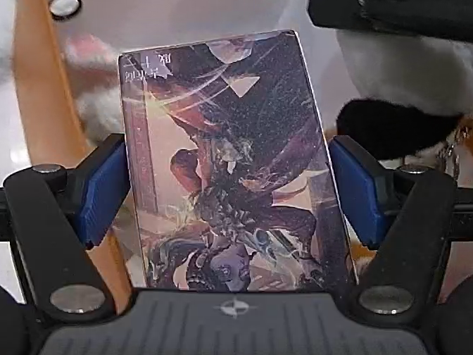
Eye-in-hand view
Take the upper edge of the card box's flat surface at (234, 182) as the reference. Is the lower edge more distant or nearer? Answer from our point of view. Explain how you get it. Normal (right, down, forward): x=-0.09, y=-0.18, z=-0.98
Result: nearer
